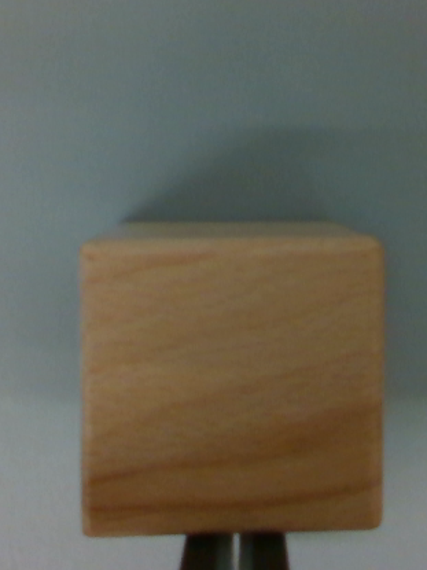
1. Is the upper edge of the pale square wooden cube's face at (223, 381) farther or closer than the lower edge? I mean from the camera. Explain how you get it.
Normal (right, down, forward): (-0.01, 0.13, -0.99)
Result: closer
